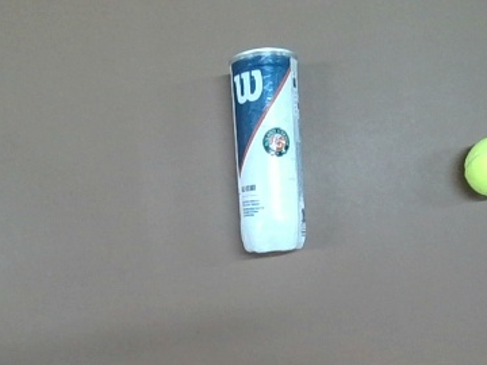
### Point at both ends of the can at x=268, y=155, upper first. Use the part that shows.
x=259, y=48 and x=276, y=251

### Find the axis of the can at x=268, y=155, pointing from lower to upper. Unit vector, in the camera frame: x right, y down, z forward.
[-0.09, -1.00, 0.02]

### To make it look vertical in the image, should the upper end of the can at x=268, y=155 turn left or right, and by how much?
Turn it right by 5°

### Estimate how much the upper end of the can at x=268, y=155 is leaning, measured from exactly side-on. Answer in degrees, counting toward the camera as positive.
-4

